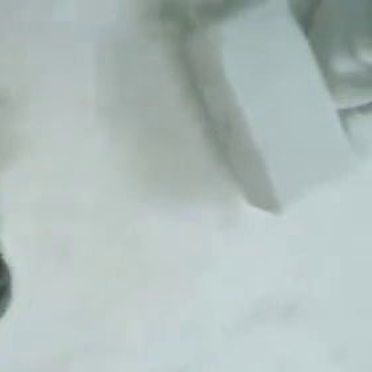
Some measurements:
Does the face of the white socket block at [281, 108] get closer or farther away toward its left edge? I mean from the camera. closer
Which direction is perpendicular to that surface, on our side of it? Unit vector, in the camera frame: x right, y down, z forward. (0.30, 0.00, -0.96)
